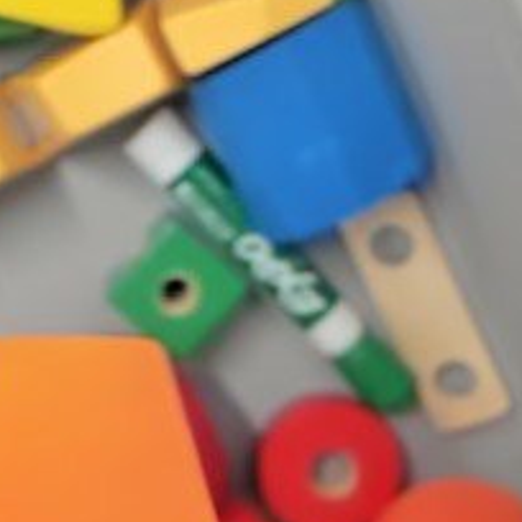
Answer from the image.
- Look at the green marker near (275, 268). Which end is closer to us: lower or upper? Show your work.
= Ends: upper (142, 128); lower (409, 407)
Axis, lower to upper (right, down, forward): [-0.68, -0.71, -0.20]
Result: Upper.
